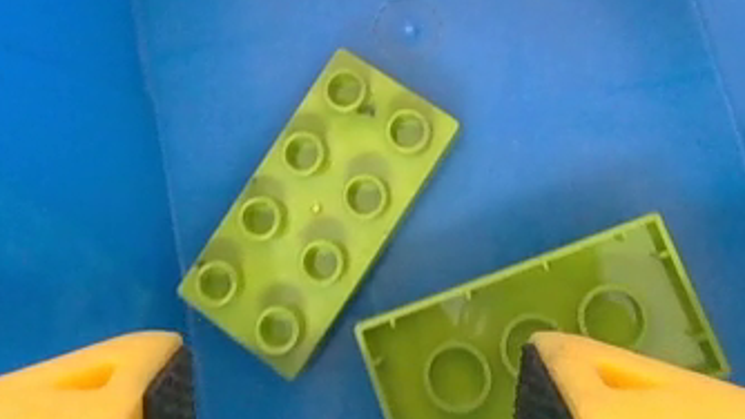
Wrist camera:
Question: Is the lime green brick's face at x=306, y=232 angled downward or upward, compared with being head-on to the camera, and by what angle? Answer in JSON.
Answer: {"direction": "none", "degrees": 0}

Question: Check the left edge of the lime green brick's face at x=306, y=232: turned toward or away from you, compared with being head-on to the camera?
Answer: away

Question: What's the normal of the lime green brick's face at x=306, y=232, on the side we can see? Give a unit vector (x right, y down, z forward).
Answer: (-0.16, -0.02, -0.99)

